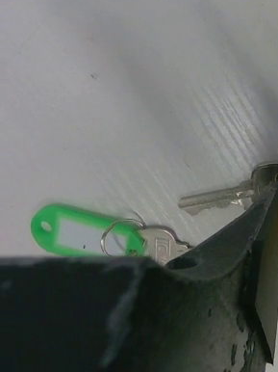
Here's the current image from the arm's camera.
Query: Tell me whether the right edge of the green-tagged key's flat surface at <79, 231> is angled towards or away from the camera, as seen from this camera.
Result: towards
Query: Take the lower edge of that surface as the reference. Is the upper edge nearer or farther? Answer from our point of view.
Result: nearer
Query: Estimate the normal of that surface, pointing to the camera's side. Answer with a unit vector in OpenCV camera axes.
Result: [-0.42, 0.30, -0.86]
